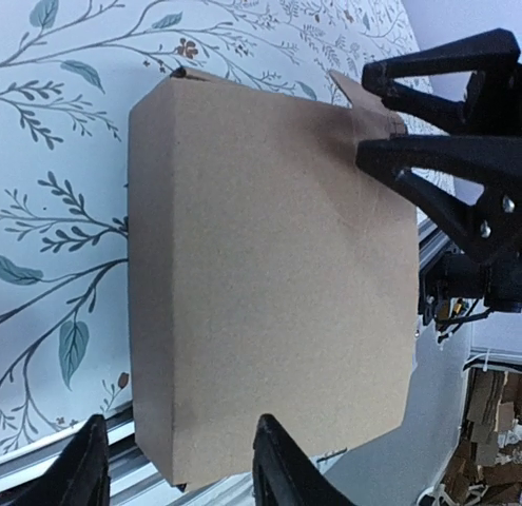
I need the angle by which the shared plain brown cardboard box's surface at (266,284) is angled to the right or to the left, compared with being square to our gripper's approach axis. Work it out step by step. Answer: Normal (right, down, forward): [0.47, -0.01, -0.88]
Fingers: [-0.19, -0.43, 0.88]
Result: To the right by 17 degrees
